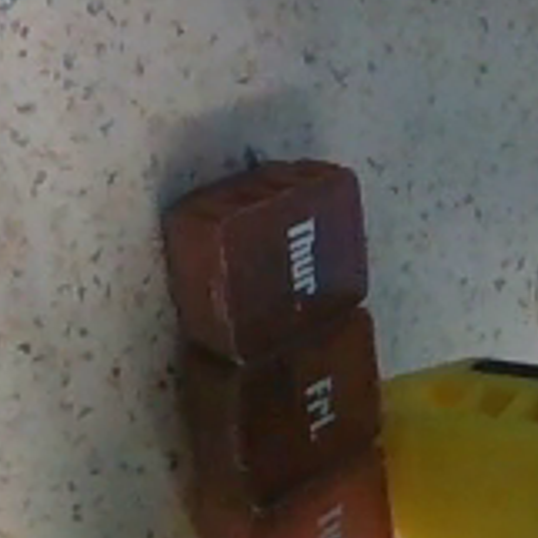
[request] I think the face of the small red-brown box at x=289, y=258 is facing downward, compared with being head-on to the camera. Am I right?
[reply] Yes
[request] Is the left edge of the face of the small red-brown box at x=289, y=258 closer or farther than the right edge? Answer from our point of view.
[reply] Closer
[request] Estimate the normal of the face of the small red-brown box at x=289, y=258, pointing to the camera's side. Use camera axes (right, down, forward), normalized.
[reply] [0.68, 0.19, -0.70]
